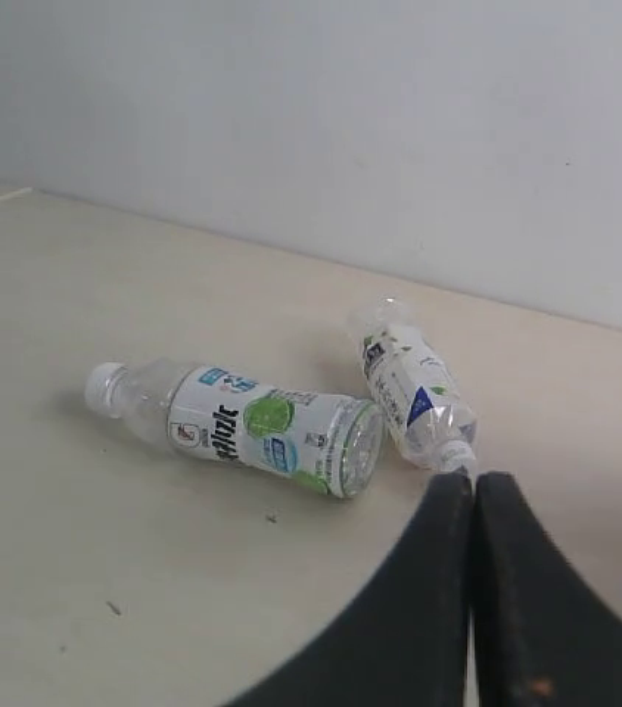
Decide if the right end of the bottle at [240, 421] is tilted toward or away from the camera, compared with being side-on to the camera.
toward

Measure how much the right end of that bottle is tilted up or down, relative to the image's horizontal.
16° down

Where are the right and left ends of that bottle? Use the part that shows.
[376, 460] and [87, 378]

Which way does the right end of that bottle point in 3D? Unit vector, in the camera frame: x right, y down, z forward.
[0.85, 0.22, -0.47]

